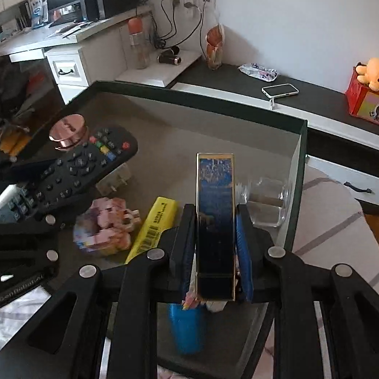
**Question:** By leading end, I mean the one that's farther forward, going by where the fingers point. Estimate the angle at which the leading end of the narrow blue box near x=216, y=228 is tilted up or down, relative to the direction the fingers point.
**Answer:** Up by 55°

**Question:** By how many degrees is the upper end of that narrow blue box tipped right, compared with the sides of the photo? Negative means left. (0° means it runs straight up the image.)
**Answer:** 1

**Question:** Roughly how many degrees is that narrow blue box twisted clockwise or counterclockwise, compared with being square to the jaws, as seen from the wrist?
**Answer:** Clockwise by 1°

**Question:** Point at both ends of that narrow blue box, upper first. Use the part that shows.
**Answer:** x=217, y=153 and x=215, y=302

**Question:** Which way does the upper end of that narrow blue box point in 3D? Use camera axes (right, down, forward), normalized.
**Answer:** [0.04, -0.98, 0.20]

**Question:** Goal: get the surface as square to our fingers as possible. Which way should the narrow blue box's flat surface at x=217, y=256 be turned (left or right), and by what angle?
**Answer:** Turn it left by 2°

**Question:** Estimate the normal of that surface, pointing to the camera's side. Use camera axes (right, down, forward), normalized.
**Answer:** [-0.07, -0.15, -0.99]

